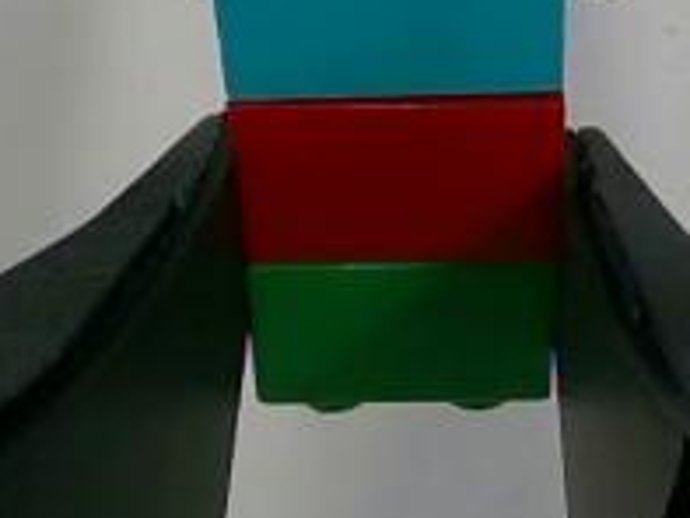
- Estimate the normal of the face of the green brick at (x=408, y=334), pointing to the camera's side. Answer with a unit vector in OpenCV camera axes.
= [-0.06, 0.65, -0.76]
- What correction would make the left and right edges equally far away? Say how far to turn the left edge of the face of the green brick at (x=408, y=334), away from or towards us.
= Turn it towards us by 2 degrees.
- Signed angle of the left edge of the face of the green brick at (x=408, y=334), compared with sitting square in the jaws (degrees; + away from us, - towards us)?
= -1
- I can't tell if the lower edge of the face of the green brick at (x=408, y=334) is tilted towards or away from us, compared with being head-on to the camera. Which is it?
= Away.
